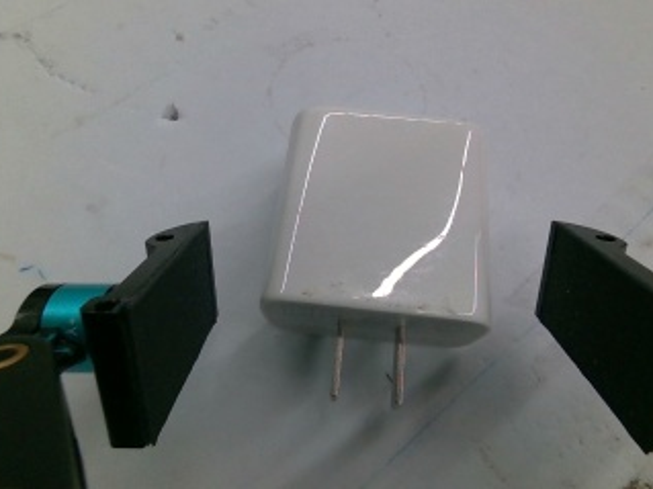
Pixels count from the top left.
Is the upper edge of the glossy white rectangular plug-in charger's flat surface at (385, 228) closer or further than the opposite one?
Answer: Further
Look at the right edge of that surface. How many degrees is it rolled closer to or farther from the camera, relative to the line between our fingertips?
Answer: Farther from the camera by 2°
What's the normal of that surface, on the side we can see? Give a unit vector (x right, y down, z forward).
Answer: (0.01, -0.38, -0.93)
